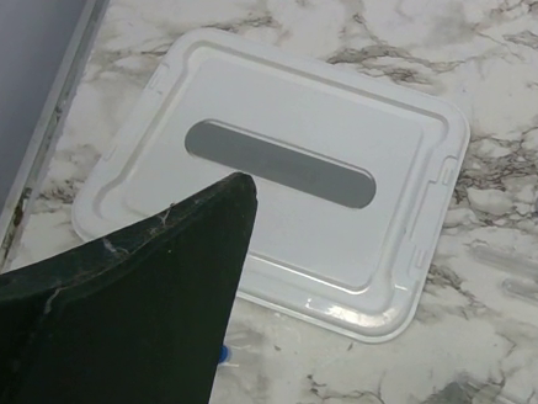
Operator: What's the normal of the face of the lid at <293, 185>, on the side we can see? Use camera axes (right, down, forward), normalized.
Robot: x=-0.21, y=-0.29, z=-0.93
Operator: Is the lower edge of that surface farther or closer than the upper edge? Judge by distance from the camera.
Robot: closer
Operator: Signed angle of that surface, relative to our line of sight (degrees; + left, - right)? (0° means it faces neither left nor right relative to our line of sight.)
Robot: 11
